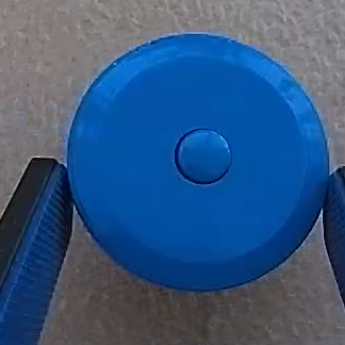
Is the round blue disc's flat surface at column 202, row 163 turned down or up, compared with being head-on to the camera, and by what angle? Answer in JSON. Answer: {"direction": "up", "degrees": 8}
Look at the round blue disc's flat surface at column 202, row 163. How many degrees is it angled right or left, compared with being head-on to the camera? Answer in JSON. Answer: {"direction": "right", "degrees": 6}
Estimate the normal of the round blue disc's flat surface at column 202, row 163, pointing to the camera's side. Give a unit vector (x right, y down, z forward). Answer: x=0.06, y=-0.12, z=-0.99
